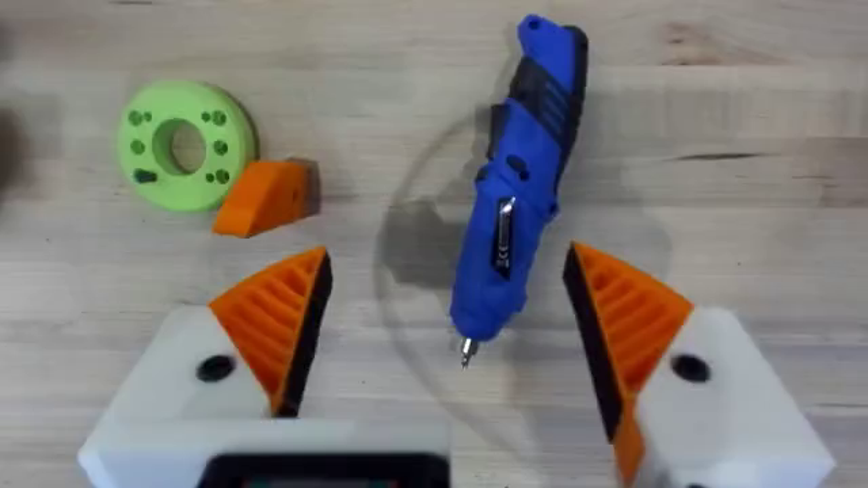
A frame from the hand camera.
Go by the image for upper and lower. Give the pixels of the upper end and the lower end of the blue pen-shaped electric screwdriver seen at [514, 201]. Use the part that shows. [565, 21] and [467, 367]
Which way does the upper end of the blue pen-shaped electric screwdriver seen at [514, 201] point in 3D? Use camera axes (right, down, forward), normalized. [0.26, -0.96, -0.13]
